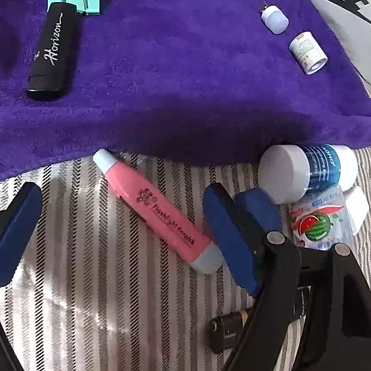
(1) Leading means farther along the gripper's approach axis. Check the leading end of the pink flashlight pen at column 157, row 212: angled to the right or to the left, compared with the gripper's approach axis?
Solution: to the left
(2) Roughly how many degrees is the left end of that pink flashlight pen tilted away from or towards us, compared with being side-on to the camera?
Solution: 5° towards us
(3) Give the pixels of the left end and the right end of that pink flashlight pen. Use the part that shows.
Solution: column 97, row 151 and column 218, row 269
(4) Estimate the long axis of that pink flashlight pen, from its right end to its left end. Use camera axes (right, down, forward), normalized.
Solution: [-0.72, -0.69, -0.08]
